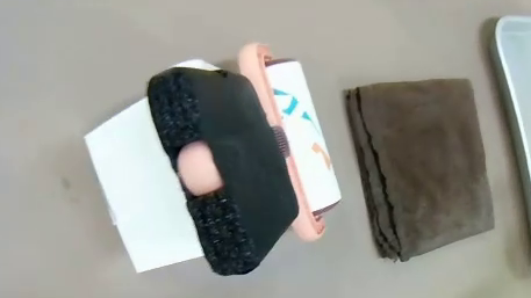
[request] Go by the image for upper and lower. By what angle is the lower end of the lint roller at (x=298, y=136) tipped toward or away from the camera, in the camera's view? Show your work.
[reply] Ends: lower (x=332, y=233); upper (x=264, y=38)
Axis, upper to lower (right, down, forward): (0.35, 0.94, 0.04)
Result: away by 2°
